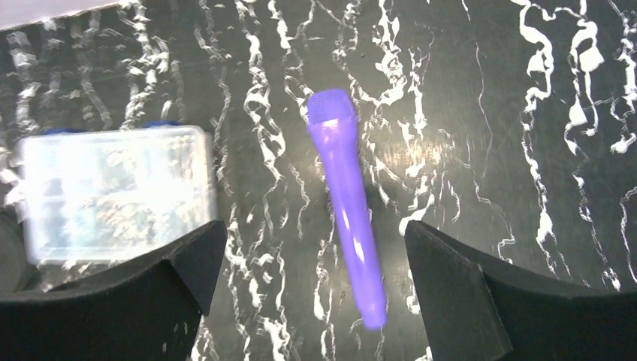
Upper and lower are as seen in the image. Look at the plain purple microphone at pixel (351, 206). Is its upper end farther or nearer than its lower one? Nearer.
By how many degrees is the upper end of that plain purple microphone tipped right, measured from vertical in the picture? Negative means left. -11
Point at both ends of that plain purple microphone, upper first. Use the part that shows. (327, 90) and (376, 329)
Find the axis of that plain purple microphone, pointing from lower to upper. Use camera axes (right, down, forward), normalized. x=-0.21, y=-0.97, z=-0.11
